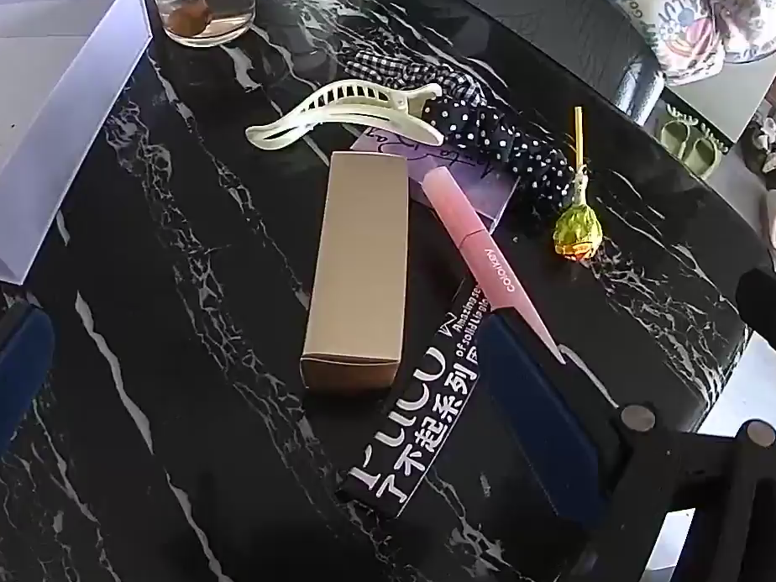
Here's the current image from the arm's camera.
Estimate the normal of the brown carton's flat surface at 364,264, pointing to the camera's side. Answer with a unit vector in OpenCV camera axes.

[0.10, -0.46, -0.88]

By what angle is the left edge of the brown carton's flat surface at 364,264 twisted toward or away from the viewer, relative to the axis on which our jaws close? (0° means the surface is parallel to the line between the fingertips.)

away by 7°

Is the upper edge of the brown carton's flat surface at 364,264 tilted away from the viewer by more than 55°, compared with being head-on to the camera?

no

